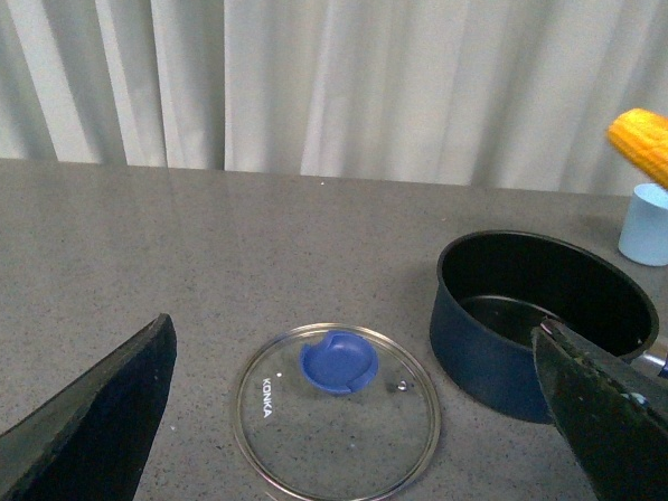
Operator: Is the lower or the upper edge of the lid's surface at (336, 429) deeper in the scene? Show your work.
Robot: Normal (right, down, forward): (0.05, -0.84, -0.55)
Result: the upper edge
